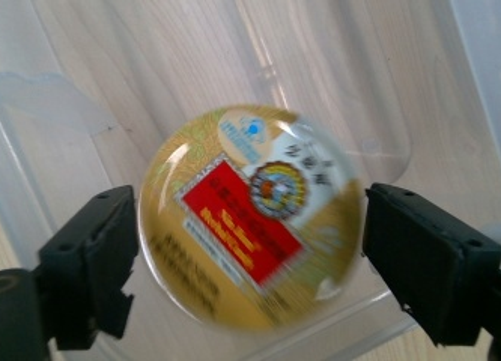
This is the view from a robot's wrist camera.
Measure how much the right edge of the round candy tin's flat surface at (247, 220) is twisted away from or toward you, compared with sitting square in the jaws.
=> away by 1 deg
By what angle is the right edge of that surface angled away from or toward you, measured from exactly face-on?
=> away by 6 deg
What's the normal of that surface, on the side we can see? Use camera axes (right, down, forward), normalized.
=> x=0.11, y=-0.05, z=-0.99
